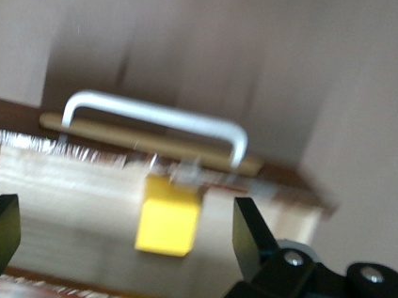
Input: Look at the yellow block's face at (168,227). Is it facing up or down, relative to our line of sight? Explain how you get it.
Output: Normal (right, down, forward): (0.11, 0.44, -0.89)
Result: down
